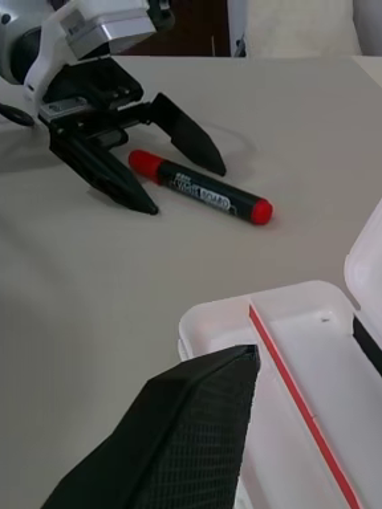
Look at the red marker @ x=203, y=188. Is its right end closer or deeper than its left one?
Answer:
Closer.
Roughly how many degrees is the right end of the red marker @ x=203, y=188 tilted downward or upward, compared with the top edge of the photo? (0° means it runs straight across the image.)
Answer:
23° downward.
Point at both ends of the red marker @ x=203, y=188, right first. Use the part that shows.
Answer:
x=271, y=217 and x=128, y=157
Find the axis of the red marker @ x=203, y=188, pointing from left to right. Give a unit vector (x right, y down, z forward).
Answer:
[0.74, 0.35, -0.58]
